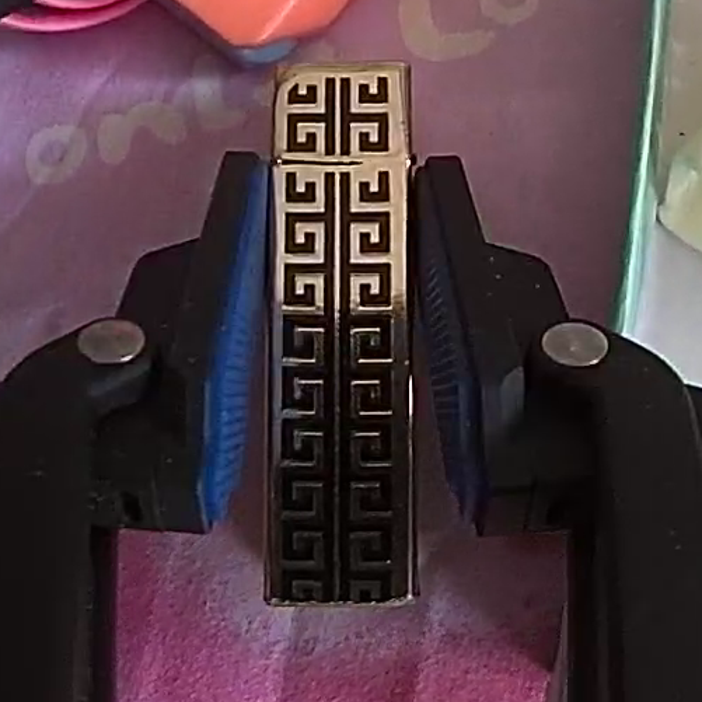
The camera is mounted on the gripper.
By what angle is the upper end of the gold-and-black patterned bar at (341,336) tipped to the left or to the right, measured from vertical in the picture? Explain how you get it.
Ends: upper (336,65); lower (345,604)
Result: 1° to the left

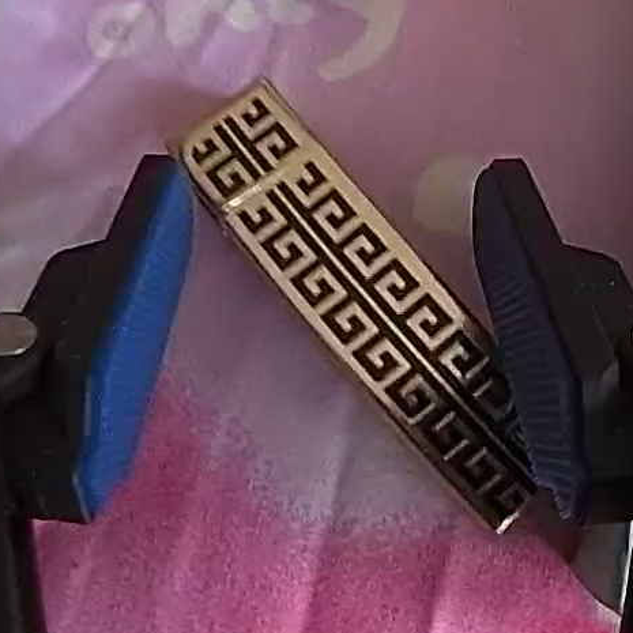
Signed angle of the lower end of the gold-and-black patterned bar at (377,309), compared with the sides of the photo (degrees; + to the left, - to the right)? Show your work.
Ends: lower (537,505); upper (224,104)
Result: -38

